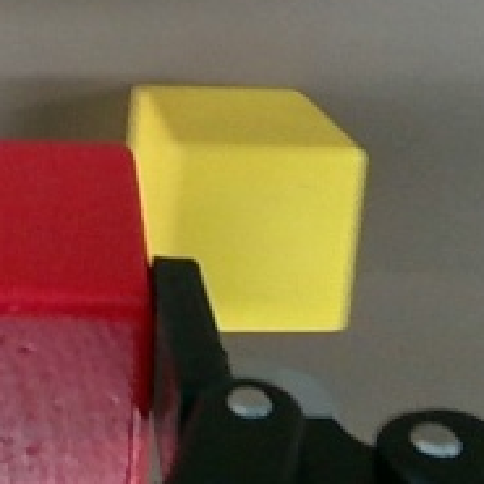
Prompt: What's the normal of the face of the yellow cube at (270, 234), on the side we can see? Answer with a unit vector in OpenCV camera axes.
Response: (0.29, 0.33, -0.90)

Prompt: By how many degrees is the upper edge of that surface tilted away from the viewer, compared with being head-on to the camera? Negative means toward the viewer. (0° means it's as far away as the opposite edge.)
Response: -20

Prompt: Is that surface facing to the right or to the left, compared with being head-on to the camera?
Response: Right

